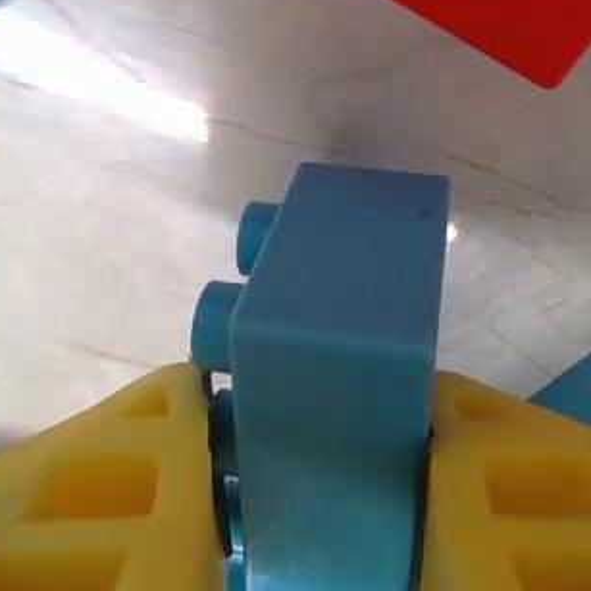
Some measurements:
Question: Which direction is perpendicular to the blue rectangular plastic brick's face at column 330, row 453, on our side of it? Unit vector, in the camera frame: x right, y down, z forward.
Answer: [-0.19, 0.62, -0.76]

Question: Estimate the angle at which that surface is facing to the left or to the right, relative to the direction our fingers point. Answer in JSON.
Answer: {"direction": "left", "degrees": 10}

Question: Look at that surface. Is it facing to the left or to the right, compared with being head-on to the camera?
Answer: Left

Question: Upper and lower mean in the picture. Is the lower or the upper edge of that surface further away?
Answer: The lower edge

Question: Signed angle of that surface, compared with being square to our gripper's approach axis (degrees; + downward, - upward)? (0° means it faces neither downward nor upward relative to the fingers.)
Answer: 1

